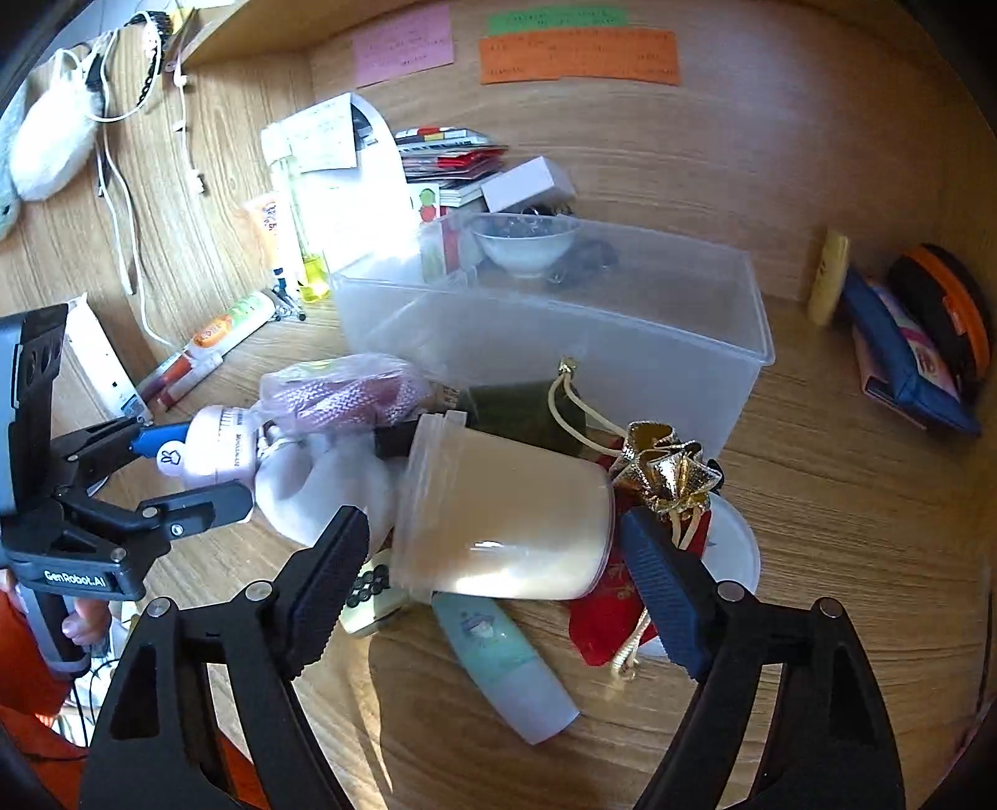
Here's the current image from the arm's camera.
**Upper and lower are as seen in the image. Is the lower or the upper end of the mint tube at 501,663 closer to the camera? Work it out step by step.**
Ends: lower 556,734; upper 450,587
Axis, upper to lower (right, down, forward): (0.54, 0.52, -0.66)
Result: lower

